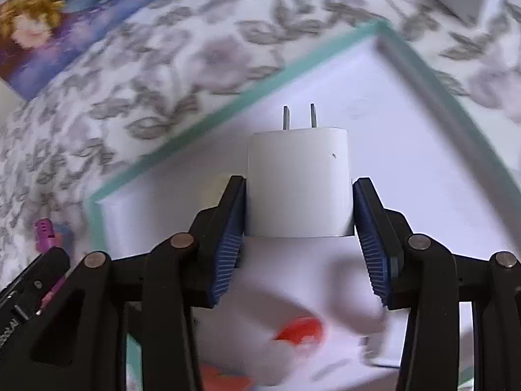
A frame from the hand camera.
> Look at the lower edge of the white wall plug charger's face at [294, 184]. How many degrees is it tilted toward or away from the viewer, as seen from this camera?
toward the viewer by 6 degrees
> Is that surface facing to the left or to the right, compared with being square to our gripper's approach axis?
to the left
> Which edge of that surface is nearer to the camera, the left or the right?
the right edge
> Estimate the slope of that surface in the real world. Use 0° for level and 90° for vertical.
8 degrees
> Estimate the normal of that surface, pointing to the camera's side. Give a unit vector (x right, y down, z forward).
(-0.32, -0.07, -0.95)
